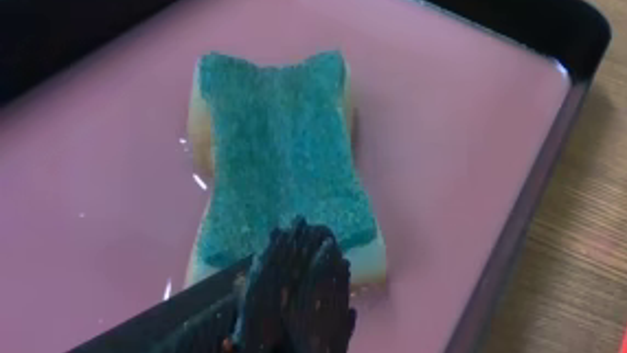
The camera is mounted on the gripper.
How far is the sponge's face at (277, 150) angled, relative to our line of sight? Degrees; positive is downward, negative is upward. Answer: -37
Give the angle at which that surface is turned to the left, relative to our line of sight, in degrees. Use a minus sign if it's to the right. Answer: 2
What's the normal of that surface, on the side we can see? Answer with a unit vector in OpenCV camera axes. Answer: [-0.01, -0.58, -0.81]
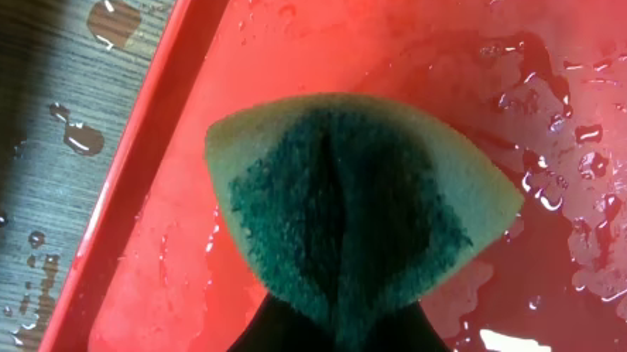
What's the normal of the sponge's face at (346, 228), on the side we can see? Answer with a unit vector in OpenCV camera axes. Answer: [-0.03, -0.26, -0.97]
